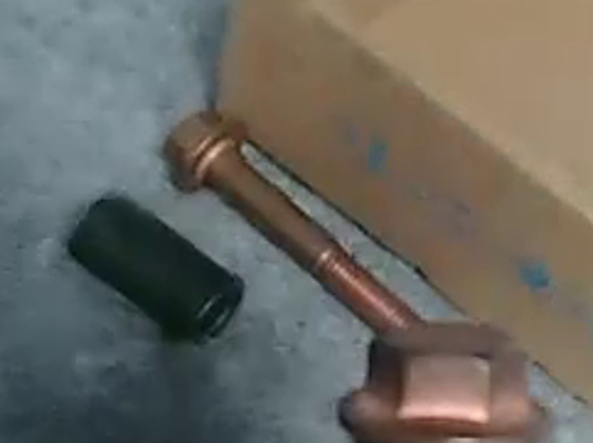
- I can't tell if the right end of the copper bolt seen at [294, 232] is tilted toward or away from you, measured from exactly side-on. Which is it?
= Toward me.
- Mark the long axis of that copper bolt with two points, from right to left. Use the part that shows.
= [405, 333] and [177, 125]
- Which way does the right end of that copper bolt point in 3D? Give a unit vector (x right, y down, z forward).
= x=0.71, y=0.65, z=-0.27
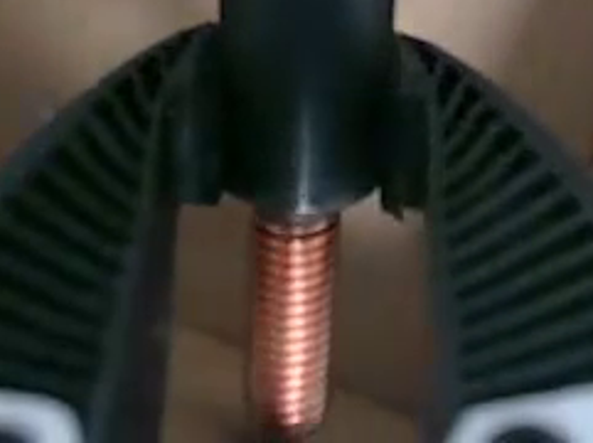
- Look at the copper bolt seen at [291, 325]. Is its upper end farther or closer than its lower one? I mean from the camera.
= Closer.
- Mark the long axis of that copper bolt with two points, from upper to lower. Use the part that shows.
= [296, 218] and [285, 440]
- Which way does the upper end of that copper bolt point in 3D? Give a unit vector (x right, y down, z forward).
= x=0.03, y=-0.84, z=-0.55
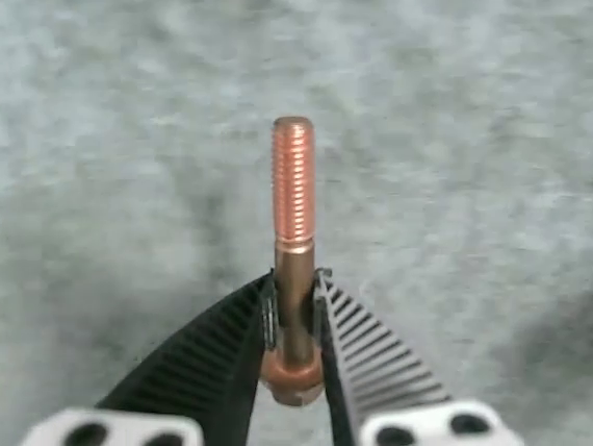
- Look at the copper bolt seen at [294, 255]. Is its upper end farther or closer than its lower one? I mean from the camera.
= Closer.
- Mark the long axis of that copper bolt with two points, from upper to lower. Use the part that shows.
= [293, 117] and [295, 405]
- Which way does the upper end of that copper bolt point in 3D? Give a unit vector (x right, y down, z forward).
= x=-0.01, y=-0.88, z=-0.47
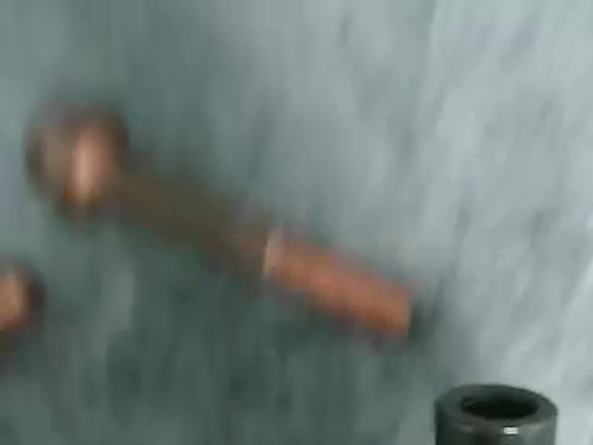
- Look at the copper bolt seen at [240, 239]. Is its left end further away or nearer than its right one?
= Further away.
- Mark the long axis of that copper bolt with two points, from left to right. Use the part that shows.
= [28, 140] and [412, 321]
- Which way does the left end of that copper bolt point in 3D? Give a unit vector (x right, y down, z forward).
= x=-0.88, y=-0.41, z=0.22
